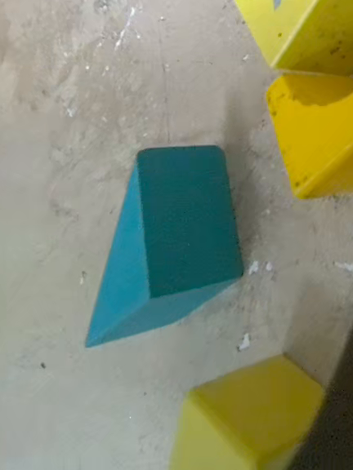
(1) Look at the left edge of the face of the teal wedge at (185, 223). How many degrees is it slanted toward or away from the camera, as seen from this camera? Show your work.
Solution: Normal (right, down, forward): x=0.44, y=-0.29, z=-0.85
Result: 28° toward
